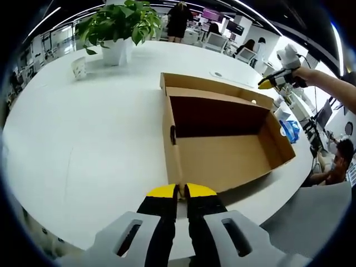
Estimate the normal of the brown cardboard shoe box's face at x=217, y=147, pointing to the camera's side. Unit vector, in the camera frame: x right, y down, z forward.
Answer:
x=0.22, y=-0.51, z=-0.83
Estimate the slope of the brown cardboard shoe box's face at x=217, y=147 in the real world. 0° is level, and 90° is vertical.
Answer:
4 degrees.
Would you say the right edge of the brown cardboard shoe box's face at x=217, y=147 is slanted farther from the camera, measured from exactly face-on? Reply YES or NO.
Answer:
YES
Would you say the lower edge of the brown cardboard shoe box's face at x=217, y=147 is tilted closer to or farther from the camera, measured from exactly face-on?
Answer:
Closer.
